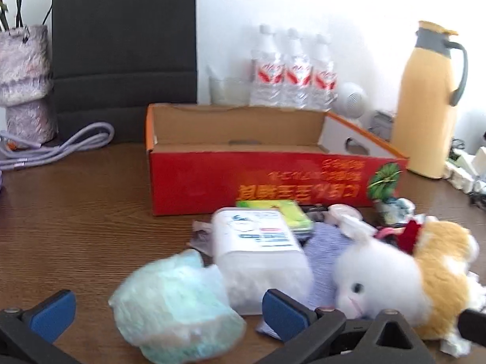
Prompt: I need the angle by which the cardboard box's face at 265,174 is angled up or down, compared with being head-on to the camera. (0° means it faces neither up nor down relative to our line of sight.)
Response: 28 deg down

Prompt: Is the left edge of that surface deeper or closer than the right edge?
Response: closer

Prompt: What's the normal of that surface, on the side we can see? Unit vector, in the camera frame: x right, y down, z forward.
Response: [0.23, 0.47, -0.85]

